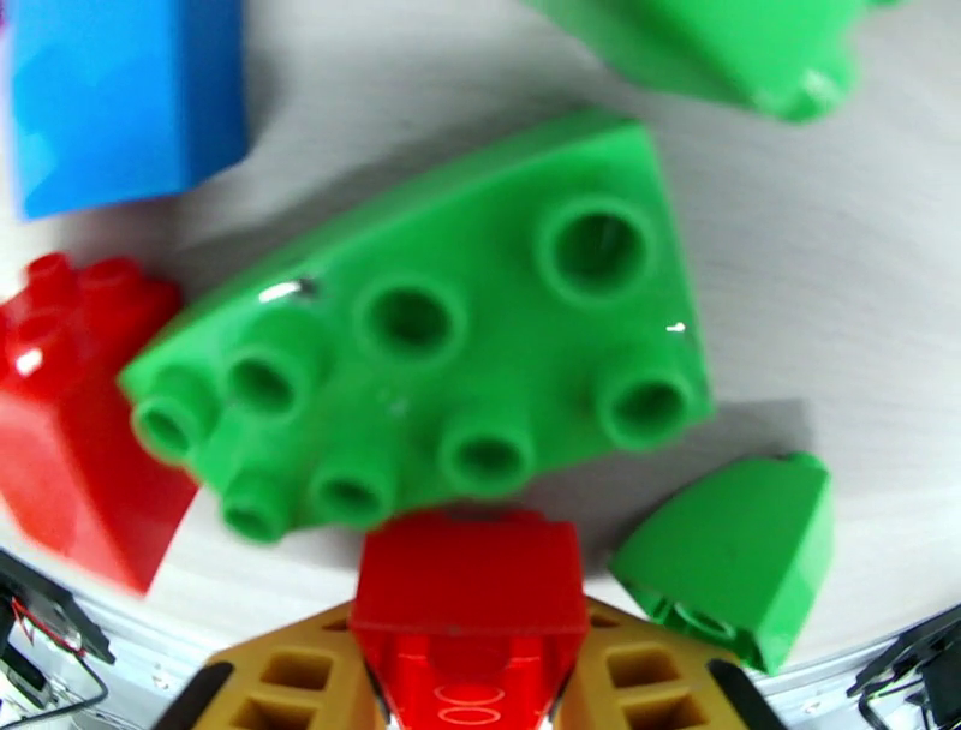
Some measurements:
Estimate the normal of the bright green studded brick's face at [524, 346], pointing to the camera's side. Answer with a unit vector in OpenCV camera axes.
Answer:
x=-0.03, y=0.50, z=-0.87
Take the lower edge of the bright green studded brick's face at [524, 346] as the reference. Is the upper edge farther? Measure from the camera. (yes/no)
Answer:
No.
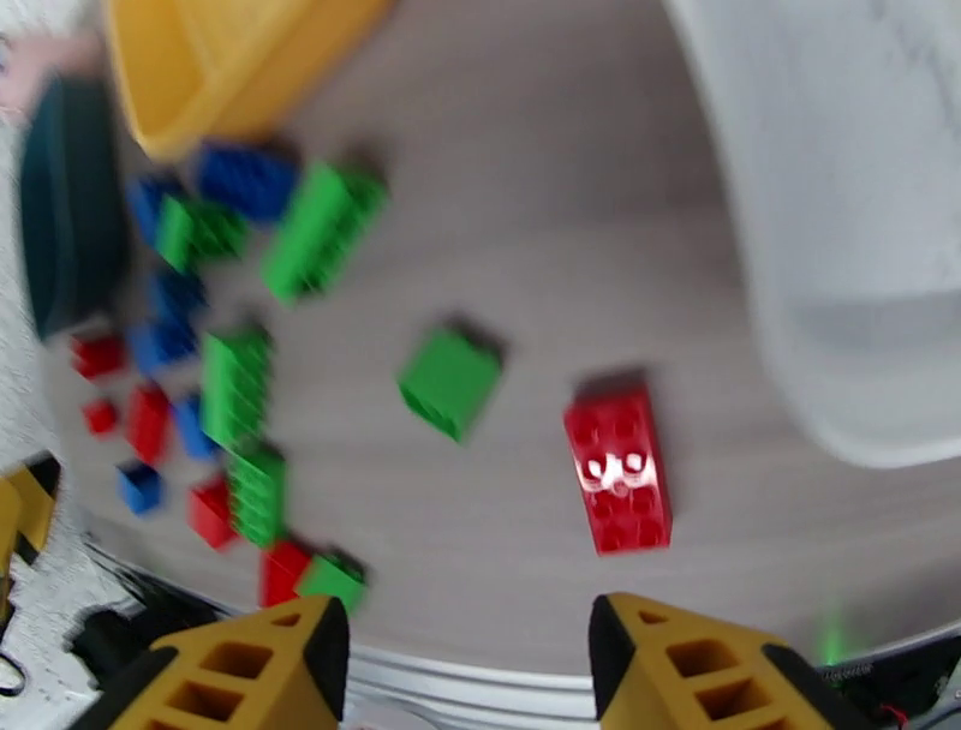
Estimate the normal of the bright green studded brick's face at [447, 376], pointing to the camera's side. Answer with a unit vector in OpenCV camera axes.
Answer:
x=0.02, y=-0.39, z=-0.92
